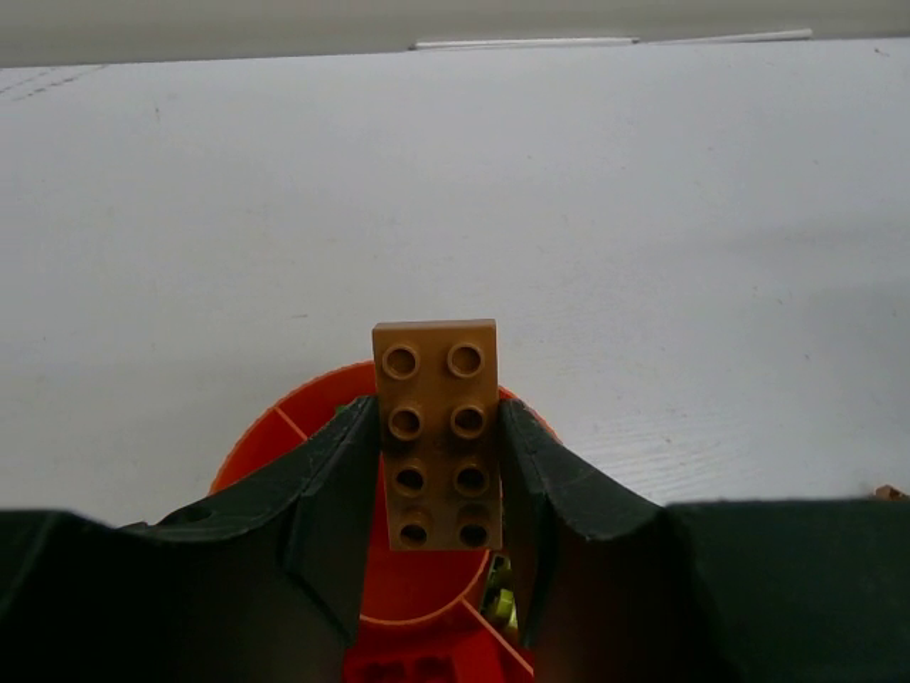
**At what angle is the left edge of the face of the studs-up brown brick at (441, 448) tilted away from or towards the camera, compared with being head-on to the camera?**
4° away

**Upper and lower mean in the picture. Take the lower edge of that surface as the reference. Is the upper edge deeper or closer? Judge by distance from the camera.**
Closer

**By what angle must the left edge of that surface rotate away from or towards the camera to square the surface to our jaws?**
Turn it 2° towards the camera

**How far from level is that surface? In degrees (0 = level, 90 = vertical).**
41°

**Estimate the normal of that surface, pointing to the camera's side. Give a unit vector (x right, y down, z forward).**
(-0.04, 0.18, -0.98)

